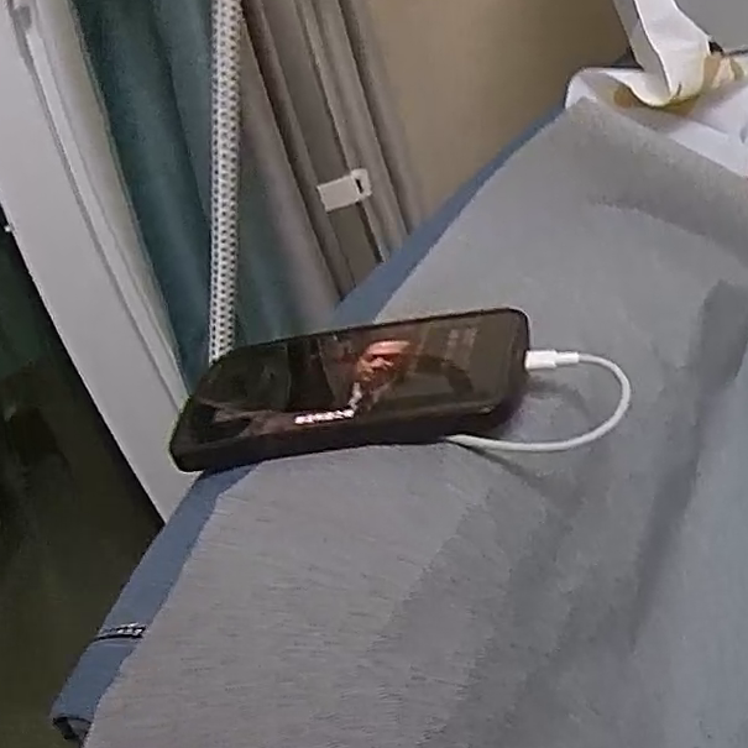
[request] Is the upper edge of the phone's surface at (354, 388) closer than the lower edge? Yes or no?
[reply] no
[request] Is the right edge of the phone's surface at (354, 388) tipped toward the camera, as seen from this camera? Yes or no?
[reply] yes
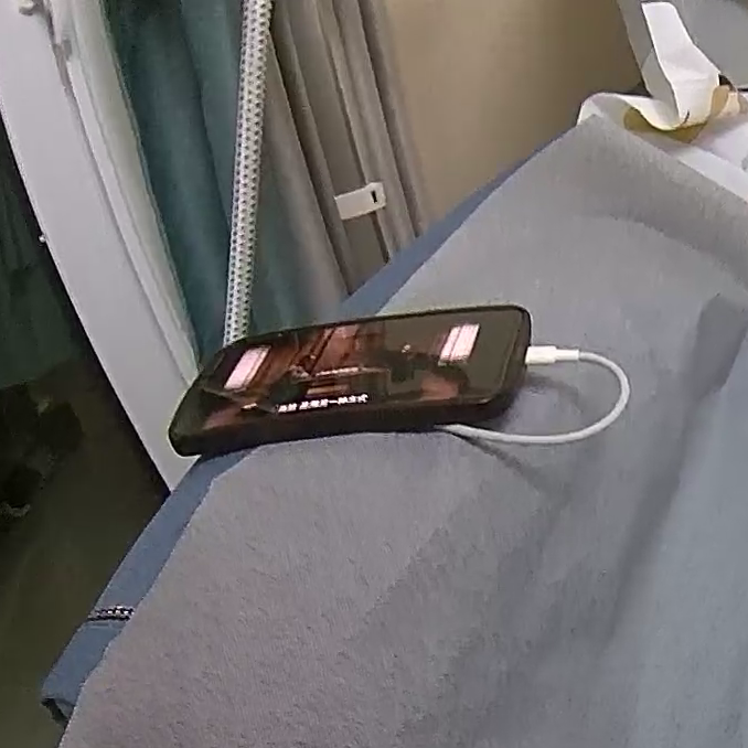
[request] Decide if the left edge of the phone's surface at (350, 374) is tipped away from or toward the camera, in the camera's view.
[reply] away from the camera
